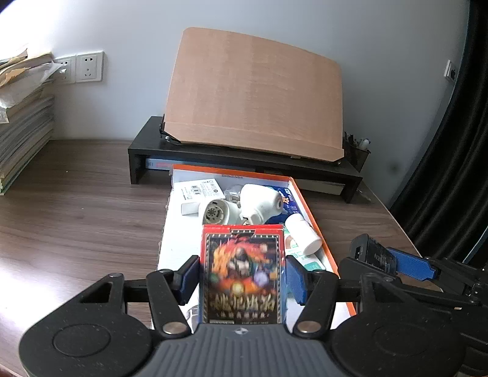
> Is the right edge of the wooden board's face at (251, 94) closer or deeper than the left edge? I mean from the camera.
Deeper.
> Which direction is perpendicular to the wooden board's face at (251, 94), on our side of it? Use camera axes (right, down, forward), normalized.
[0.22, 0.02, -0.97]
